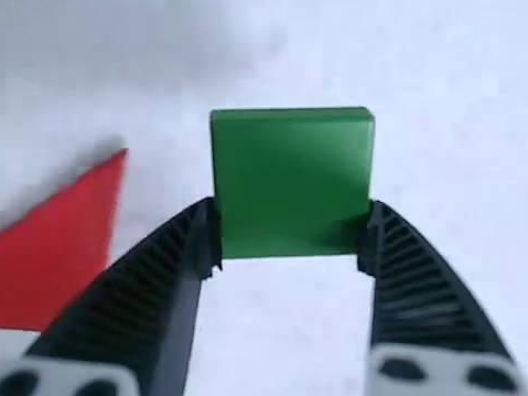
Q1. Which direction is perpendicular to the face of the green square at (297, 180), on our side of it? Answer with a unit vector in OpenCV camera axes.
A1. (0.03, 0.45, -0.89)

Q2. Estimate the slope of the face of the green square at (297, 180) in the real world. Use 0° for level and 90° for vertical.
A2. 11 deg

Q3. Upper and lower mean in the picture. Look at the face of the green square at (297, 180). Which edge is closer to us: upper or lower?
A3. upper

